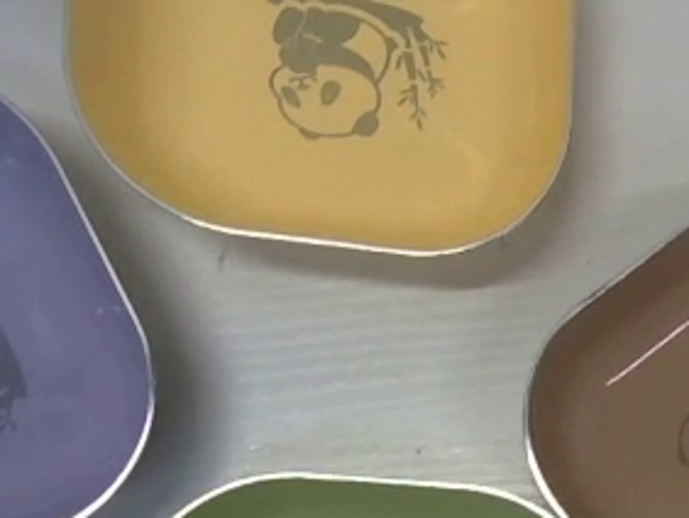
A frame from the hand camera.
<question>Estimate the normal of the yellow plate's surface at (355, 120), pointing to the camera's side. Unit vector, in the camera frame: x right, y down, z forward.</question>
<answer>x=-0.17, y=-0.32, z=-0.93</answer>
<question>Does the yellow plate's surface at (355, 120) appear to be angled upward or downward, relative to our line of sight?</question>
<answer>Up</answer>
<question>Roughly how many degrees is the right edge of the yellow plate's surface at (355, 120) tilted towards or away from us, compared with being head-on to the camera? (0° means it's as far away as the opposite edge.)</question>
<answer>Towards by 9 degrees</answer>
